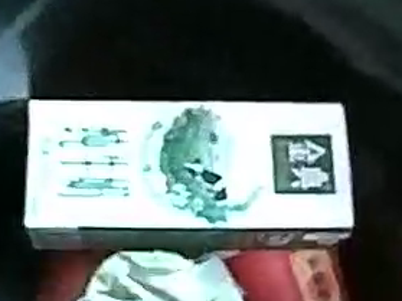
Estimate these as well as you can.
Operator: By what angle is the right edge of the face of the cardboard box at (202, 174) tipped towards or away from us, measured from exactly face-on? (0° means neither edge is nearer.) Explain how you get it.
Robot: Normal (right, down, forward): x=0.11, y=-0.33, z=-0.94
Result: Away by 7 degrees.
